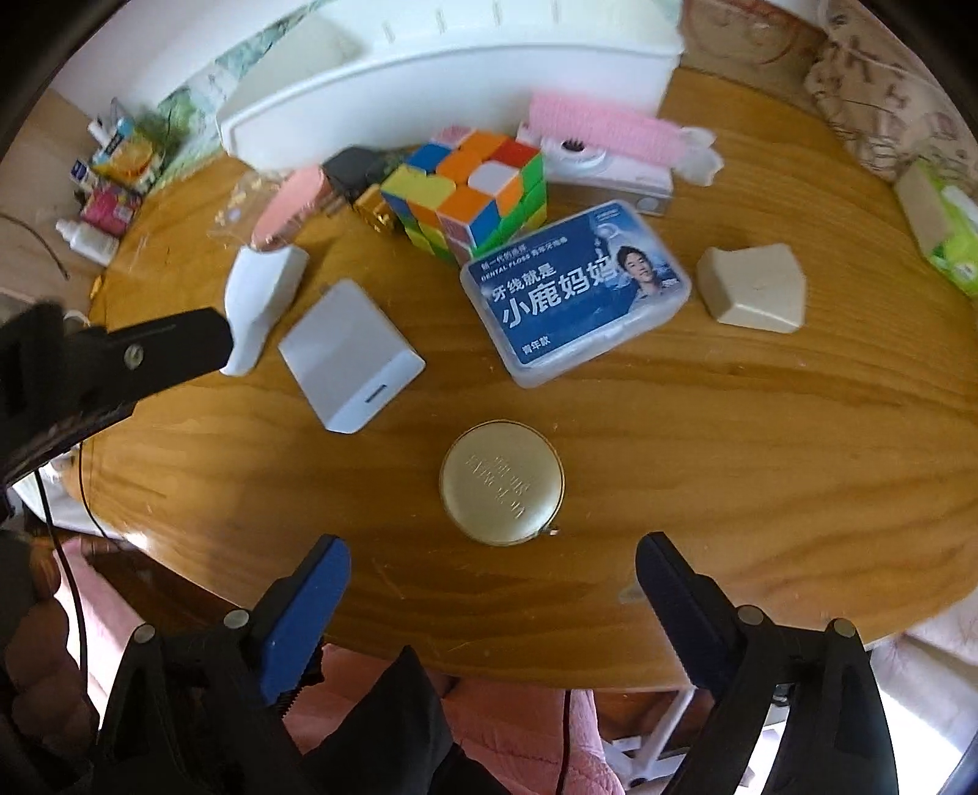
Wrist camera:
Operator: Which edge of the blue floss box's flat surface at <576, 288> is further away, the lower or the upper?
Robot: the upper edge
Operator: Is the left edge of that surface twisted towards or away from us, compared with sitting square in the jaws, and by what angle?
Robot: 8 degrees away from us
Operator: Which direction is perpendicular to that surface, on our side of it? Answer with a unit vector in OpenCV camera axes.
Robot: [-0.15, -0.17, -0.97]
